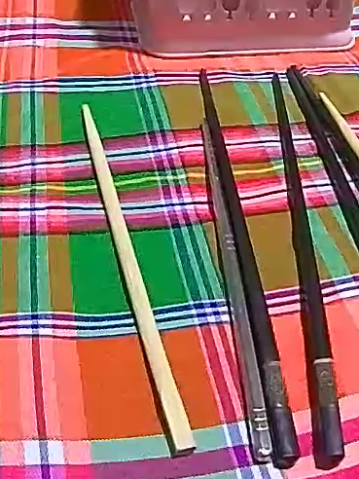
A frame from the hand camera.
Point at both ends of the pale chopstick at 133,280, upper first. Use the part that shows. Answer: 84,104 and 186,453
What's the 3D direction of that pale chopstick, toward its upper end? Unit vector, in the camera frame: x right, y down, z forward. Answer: x=-0.27, y=-0.70, z=0.66
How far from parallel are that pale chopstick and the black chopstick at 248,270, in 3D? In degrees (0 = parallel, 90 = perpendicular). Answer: 10°.
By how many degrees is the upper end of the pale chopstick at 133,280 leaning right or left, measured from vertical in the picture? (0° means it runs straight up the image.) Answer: Left by 16°.
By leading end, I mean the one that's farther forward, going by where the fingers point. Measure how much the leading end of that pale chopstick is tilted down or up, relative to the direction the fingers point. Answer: Up by 13°.
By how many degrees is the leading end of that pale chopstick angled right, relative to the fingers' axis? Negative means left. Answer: -13
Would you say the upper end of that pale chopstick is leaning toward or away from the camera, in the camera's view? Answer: Away.
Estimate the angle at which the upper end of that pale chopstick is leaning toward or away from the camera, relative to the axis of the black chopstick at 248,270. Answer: Toward by 1°.
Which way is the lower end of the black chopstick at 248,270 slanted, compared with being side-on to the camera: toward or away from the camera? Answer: Toward.
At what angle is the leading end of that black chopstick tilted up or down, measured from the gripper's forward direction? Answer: Up by 13°.
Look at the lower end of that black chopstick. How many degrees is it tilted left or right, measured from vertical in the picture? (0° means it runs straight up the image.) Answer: Right by 13°.
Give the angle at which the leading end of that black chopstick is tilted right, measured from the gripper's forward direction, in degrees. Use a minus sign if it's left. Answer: -3
